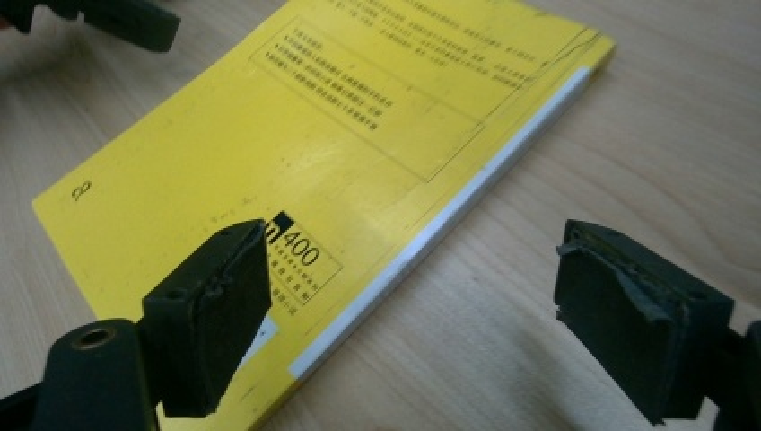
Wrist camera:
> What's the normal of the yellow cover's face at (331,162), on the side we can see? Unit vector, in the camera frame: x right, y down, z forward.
x=-0.17, y=-0.46, z=-0.87
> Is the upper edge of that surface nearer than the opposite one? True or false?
False
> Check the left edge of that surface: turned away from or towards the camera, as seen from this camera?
Away from the camera
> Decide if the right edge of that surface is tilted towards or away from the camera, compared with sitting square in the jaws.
Towards the camera
